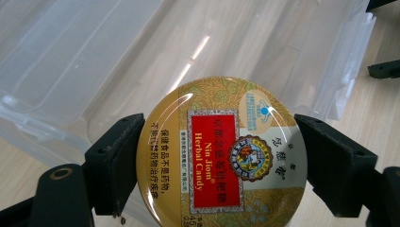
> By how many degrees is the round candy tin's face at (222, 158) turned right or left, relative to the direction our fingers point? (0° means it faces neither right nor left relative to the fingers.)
1° right
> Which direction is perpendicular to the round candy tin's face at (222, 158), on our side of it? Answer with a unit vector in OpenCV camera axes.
(0.01, -0.16, -0.99)
